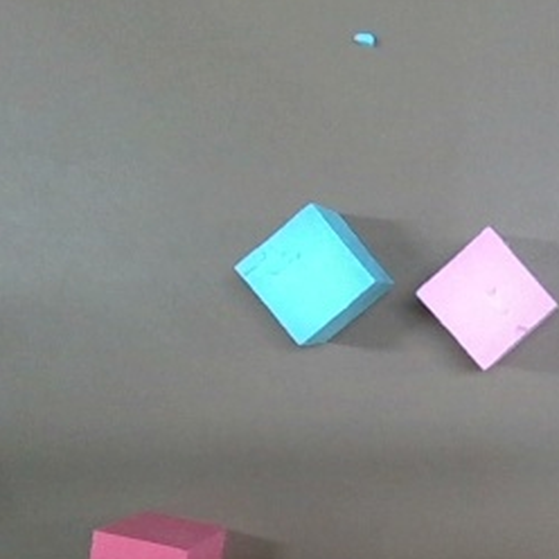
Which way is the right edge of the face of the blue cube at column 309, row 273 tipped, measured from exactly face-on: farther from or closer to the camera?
Closer to the camera.

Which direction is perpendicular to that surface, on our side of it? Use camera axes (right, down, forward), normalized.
(-0.35, 0.02, -0.94)

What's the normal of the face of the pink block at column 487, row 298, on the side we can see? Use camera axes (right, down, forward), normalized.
(-0.35, -0.03, -0.94)

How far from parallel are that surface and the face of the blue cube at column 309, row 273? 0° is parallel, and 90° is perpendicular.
3°.

